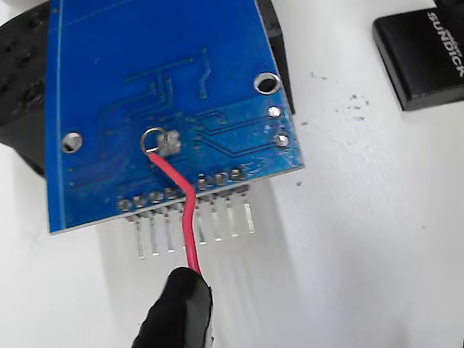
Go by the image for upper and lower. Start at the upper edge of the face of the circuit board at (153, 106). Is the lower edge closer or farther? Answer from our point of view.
closer
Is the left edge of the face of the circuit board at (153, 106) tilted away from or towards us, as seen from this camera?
away
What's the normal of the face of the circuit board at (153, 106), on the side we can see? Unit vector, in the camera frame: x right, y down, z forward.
x=-0.18, y=-0.37, z=-0.91
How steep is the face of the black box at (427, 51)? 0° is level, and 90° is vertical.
1 degree
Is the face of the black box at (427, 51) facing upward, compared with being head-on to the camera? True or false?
true
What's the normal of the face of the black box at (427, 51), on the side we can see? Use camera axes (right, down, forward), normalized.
x=-0.21, y=-0.37, z=-0.91
